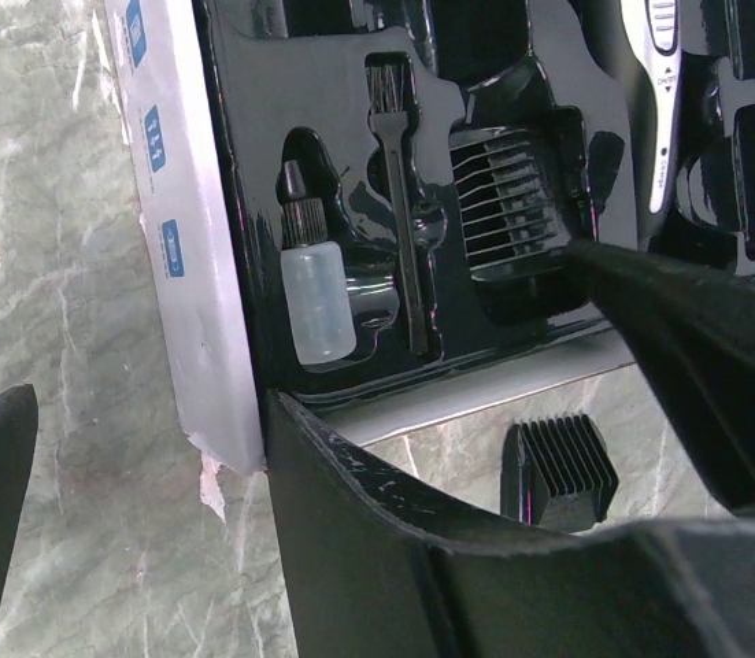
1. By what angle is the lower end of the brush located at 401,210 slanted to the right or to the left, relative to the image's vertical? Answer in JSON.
{"direction": "right", "degrees": 8}
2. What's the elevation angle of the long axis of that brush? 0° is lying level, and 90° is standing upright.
1 deg
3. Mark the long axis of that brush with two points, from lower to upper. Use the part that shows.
421,354 and 380,57
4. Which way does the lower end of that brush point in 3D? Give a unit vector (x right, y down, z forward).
(0.13, 0.98, 0.15)
